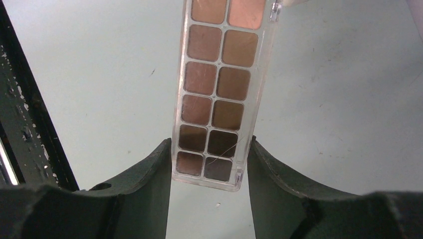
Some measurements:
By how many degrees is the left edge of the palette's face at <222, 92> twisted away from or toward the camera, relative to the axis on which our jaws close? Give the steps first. Normal (right, down, forward): (-0.12, 0.30, -0.95)
Line between the fingertips: (1.00, 0.00, 0.00)
Result: 7 degrees away
